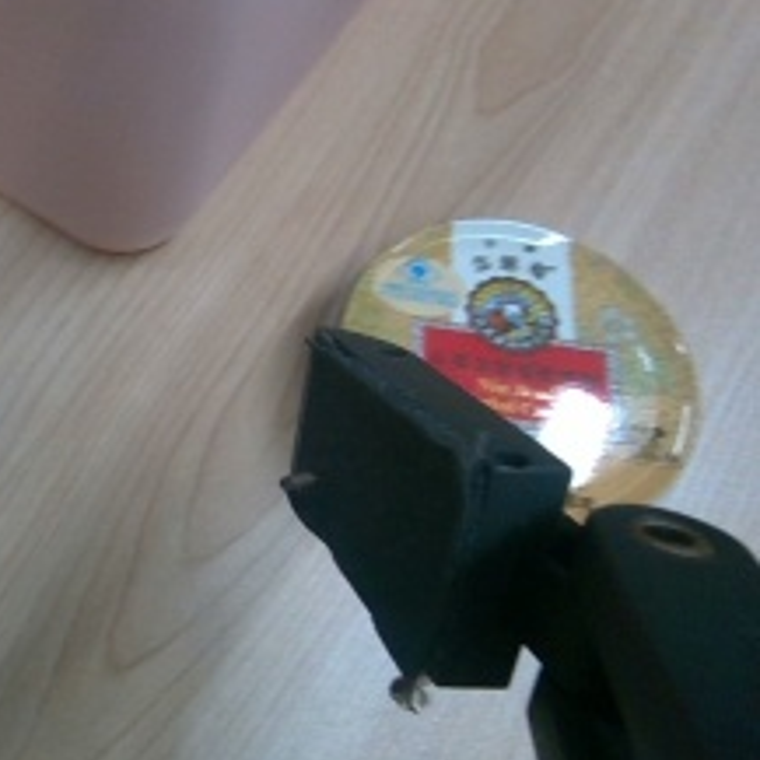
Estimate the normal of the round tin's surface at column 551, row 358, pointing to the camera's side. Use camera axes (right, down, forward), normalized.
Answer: [0.33, -0.35, -0.87]
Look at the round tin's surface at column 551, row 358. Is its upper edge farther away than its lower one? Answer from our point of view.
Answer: Yes
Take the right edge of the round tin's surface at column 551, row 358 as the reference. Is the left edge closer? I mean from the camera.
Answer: Yes
